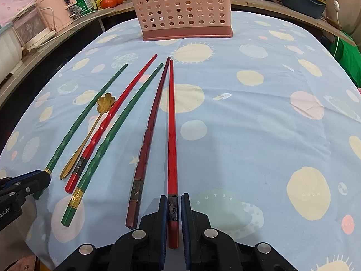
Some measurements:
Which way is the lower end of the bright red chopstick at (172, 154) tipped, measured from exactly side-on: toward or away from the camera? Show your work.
Ends: lower (173, 248); upper (171, 59)
Axis, upper to lower (right, down, forward): (0.04, 0.77, -0.64)
Result: Toward the camera
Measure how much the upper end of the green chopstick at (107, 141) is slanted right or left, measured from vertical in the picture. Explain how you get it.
Ends: upper (162, 63); lower (64, 225)
Result: Right by 31°
